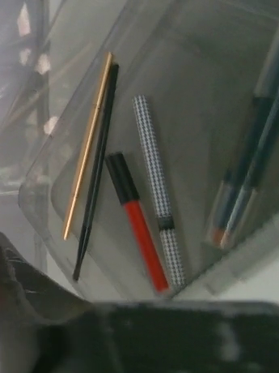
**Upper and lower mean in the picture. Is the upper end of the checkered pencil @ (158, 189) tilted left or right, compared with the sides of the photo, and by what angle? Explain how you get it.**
Ends: upper (138, 95); lower (179, 287)
Result: 12° left

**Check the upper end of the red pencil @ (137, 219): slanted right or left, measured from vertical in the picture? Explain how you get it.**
Ends: upper (113, 153); lower (162, 291)
Result: Left

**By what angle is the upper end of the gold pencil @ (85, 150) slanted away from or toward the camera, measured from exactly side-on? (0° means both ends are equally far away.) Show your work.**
Ends: upper (110, 52); lower (62, 239)
Axis, lower to upper (right, down, forward): [0.26, -0.95, -0.17]
Result: 7° toward

